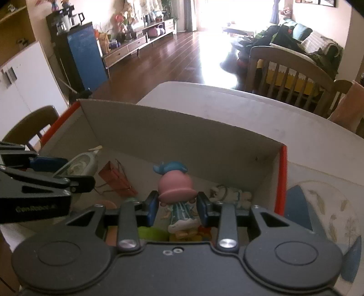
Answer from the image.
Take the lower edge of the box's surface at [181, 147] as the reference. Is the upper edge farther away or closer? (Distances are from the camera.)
Closer
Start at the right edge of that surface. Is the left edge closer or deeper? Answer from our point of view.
Deeper
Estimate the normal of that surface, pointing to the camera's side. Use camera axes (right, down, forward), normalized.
[-0.37, 0.69, -0.62]
